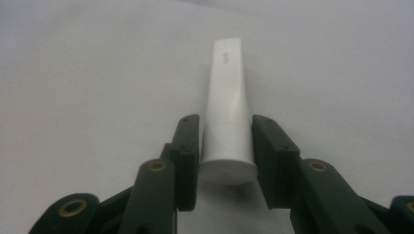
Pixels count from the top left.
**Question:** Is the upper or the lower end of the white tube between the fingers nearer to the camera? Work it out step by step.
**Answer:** Ends: upper <228, 38>; lower <226, 183>
Axis, lower to upper (right, down, forward): x=0.07, y=-0.81, z=0.58
Result: The lower end.

